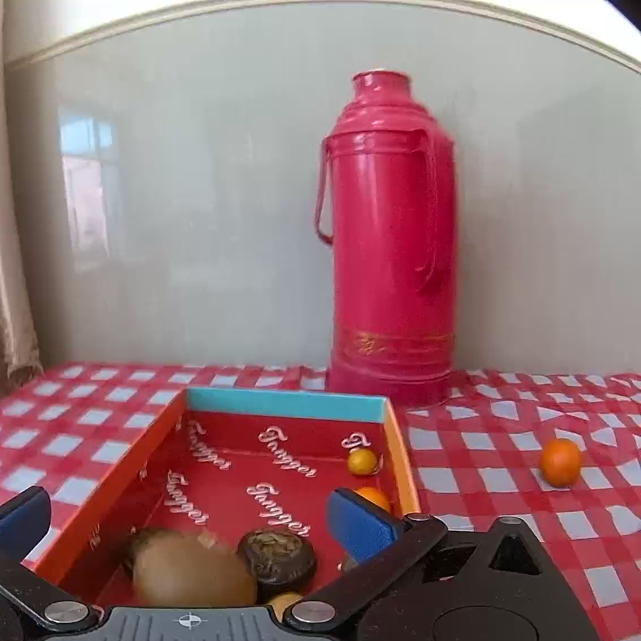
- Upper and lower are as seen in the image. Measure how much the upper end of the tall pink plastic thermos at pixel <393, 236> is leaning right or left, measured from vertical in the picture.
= left by 2°
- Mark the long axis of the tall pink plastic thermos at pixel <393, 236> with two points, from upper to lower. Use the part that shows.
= <374, 70> and <389, 404>
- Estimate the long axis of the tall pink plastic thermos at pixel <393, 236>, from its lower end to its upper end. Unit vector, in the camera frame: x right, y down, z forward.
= x=-0.01, y=-0.97, z=-0.24
